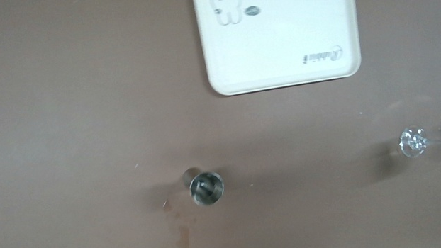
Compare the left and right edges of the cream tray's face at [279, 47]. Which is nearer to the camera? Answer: left
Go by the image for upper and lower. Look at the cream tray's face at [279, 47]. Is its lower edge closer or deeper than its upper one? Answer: closer
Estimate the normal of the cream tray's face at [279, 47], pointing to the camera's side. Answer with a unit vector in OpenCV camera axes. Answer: x=0.24, y=-0.09, z=-0.97
